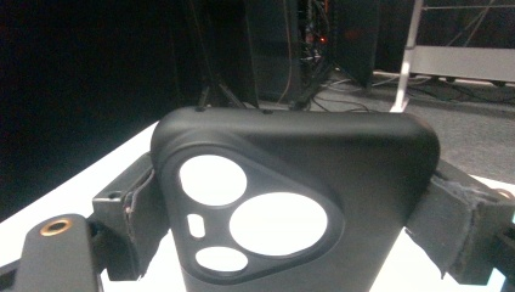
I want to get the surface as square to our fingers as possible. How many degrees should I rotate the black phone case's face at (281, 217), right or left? turn it 2° right
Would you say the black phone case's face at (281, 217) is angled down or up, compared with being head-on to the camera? down
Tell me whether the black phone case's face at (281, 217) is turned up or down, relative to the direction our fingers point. down
